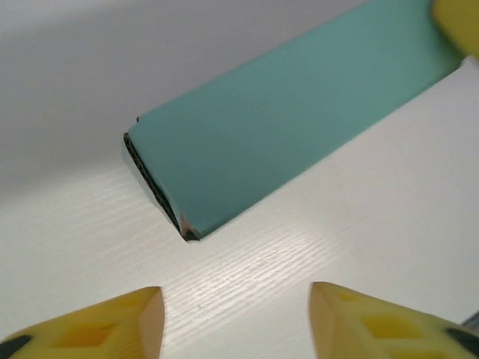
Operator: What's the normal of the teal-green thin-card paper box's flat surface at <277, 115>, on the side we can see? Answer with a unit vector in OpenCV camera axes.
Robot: x=0.27, y=-0.11, z=-0.96
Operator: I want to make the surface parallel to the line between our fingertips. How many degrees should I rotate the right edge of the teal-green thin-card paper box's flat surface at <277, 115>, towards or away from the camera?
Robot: turn it towards the camera by 14 deg
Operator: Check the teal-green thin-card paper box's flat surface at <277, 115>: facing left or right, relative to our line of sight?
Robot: right
